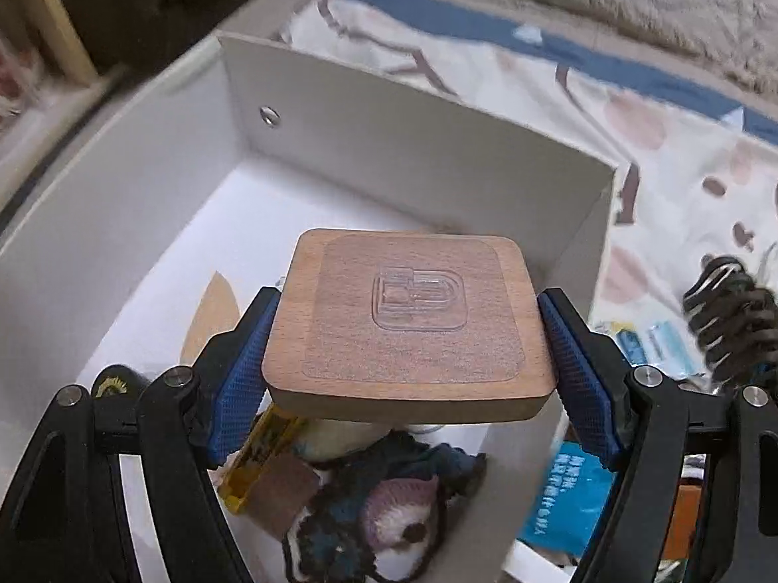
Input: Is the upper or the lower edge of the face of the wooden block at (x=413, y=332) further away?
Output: The upper edge.
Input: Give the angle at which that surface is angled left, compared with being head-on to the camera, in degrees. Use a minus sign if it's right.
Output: -5
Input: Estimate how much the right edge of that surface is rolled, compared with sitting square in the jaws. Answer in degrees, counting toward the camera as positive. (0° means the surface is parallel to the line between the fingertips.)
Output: -4
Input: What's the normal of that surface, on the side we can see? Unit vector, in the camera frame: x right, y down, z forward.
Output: (0.03, -0.63, -0.78)
